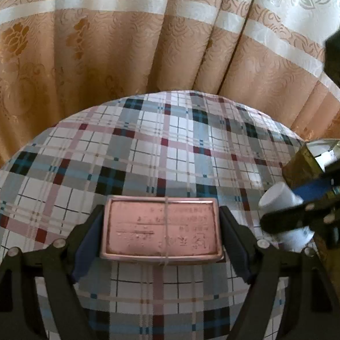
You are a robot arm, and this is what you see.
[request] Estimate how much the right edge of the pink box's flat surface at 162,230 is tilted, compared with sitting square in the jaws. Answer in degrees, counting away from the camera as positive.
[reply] 2
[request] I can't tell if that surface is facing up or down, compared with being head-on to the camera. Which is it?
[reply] Up.
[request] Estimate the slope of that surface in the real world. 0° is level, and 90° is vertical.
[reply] 12 deg.
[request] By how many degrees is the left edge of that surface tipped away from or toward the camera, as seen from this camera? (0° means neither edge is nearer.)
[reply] Toward by 3 deg.
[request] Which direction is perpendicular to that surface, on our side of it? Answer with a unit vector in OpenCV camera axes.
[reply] [0.09, -0.55, -0.83]
